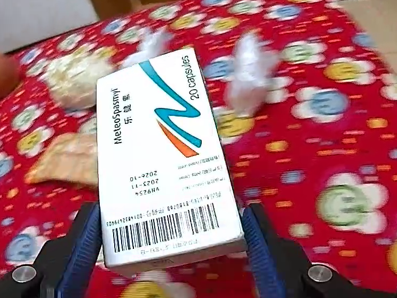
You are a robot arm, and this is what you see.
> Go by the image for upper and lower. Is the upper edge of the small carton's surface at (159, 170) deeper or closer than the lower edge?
Deeper
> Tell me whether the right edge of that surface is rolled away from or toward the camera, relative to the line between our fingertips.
Toward the camera
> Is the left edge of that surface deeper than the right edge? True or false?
True
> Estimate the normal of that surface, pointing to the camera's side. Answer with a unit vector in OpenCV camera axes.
[-0.18, -0.47, -0.86]
